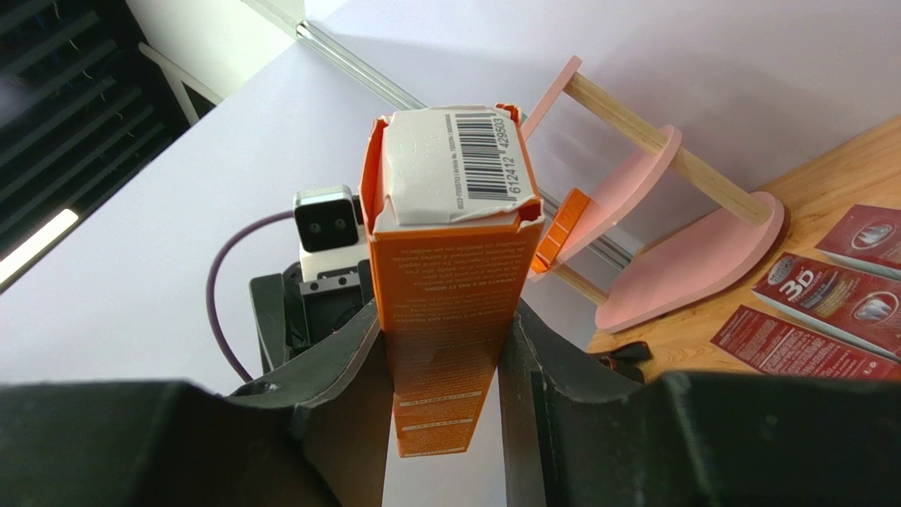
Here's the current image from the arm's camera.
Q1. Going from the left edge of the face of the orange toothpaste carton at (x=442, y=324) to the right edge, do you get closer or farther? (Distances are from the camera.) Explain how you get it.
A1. Normal (right, down, forward): [0.09, 0.76, -0.65]
Result: farther

